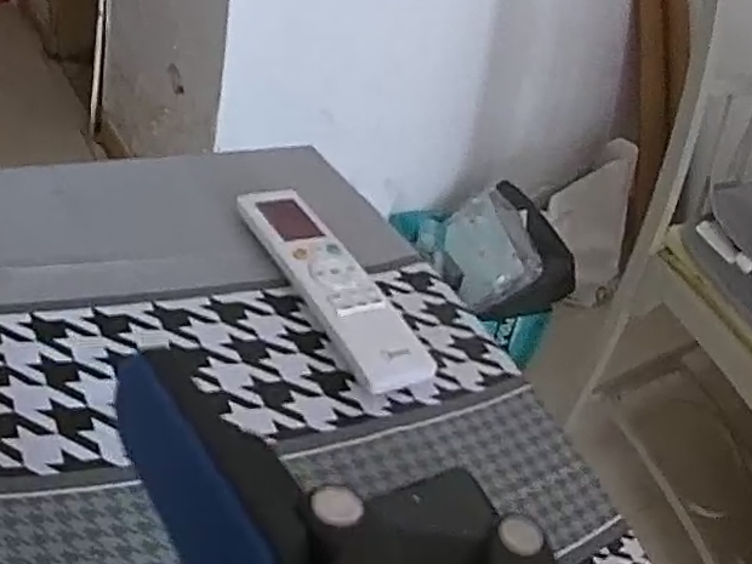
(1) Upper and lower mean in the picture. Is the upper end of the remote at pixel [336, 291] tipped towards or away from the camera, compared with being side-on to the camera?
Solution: Away
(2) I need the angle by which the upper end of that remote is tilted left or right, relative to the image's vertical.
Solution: Left by 36 degrees
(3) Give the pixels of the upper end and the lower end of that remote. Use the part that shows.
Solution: [252, 182] and [412, 403]
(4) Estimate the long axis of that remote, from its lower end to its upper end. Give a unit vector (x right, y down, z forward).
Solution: [-0.52, -0.59, 0.62]
